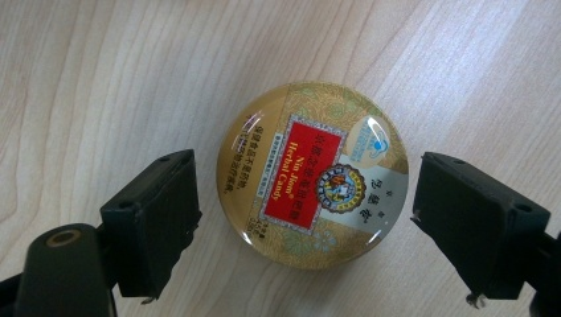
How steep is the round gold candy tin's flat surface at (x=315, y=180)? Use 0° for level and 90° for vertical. 1 degree
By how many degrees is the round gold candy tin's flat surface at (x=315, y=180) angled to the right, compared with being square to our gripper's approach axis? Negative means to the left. -4
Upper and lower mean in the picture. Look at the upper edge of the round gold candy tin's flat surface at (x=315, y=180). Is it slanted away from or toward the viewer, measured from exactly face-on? Toward
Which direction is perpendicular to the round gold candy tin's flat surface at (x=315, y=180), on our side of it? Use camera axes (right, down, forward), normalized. (-0.08, 0.14, -0.99)
